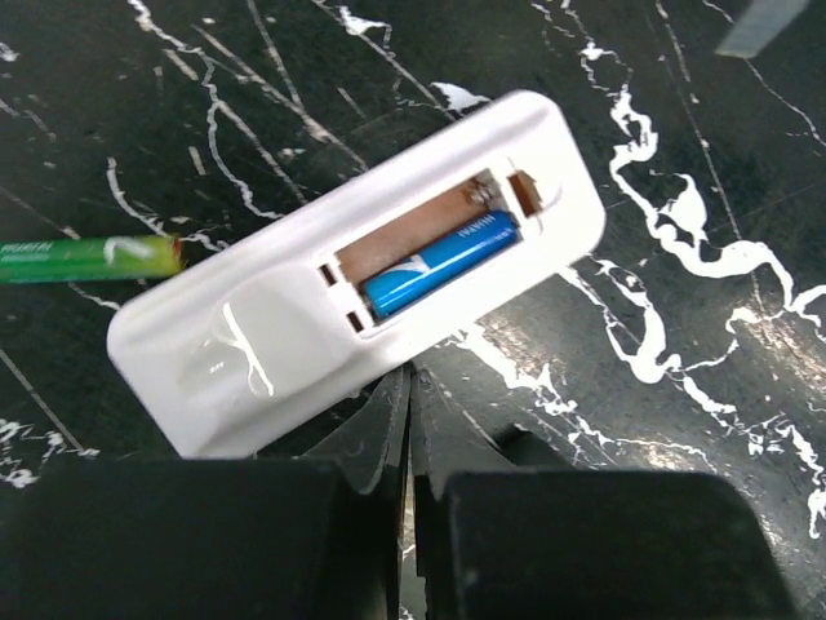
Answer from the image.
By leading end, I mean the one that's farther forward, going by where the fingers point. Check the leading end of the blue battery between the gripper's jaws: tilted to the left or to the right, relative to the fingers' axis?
To the right.

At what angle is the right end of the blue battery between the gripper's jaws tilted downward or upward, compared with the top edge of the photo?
32 degrees upward.

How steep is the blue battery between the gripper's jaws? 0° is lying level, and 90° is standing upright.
2 degrees.

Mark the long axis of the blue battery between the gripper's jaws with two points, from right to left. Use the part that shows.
(510, 218) and (370, 304)

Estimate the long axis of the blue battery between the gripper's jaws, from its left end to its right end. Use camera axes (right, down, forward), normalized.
[0.85, -0.53, 0.07]

